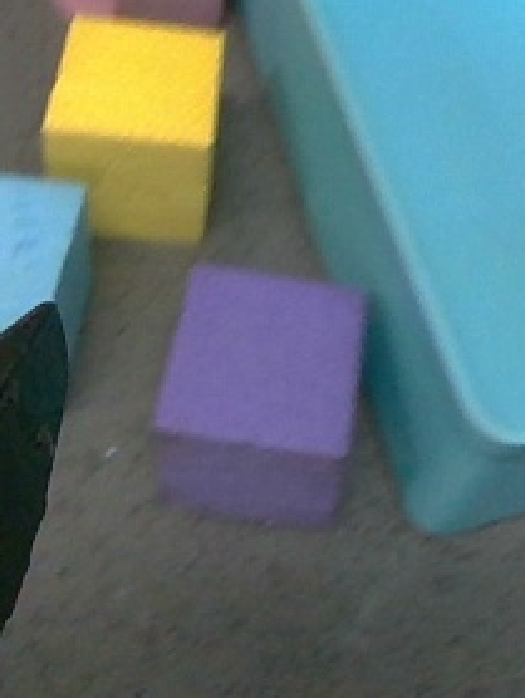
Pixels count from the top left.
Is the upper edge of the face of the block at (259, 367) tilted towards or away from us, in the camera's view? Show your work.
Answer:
Normal (right, down, forward): x=0.05, y=-0.48, z=-0.88
Result: Away from us.
